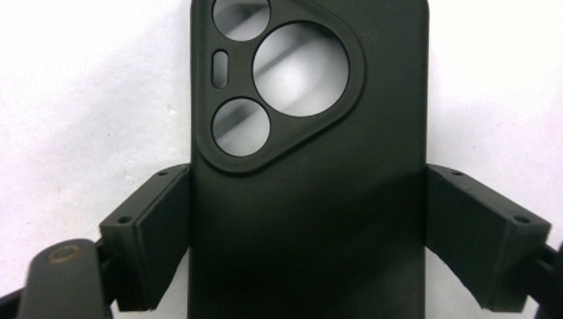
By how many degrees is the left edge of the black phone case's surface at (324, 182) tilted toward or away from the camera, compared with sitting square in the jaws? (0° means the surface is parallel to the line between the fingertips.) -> away from the camera by 1°
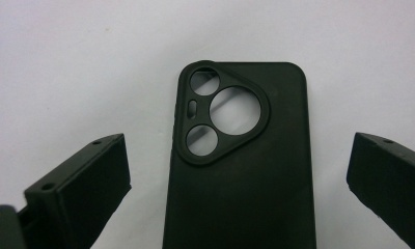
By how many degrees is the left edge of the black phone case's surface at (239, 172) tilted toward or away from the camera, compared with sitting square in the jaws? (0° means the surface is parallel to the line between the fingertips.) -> away from the camera by 4°
